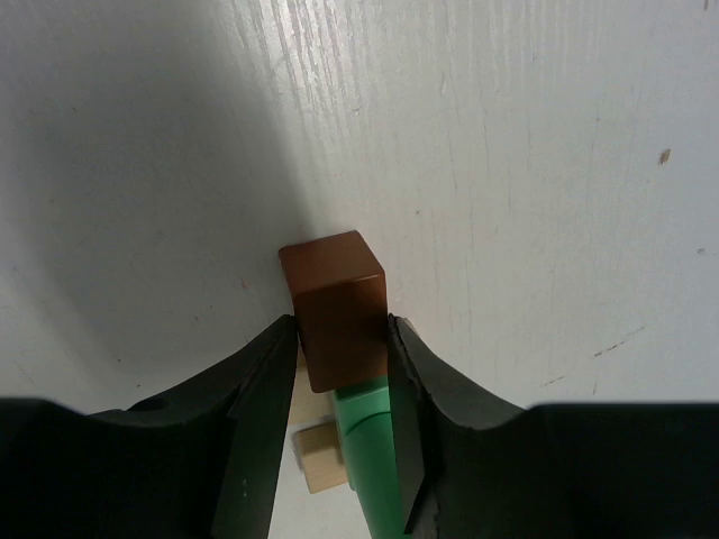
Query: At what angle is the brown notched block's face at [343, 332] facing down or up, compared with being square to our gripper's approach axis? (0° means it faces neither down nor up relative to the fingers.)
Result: 18° up
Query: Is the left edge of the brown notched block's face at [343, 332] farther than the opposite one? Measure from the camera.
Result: no
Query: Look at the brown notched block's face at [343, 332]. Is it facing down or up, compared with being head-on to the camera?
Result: down
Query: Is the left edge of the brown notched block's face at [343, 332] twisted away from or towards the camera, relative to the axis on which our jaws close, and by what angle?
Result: 15° towards
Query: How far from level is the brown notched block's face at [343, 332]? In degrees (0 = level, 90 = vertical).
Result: 3°
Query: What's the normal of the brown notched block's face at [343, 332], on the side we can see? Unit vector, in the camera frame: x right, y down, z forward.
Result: [0.25, 0.51, -0.82]
